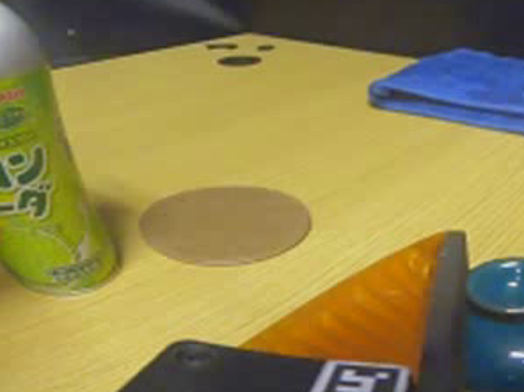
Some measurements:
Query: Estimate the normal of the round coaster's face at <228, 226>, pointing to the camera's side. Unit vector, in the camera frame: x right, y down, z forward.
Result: x=-0.14, y=-0.86, z=-0.50
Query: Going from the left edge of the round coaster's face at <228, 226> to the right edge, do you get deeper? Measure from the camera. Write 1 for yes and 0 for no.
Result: 0
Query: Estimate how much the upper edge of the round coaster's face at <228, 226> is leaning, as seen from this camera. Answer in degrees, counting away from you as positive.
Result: 57
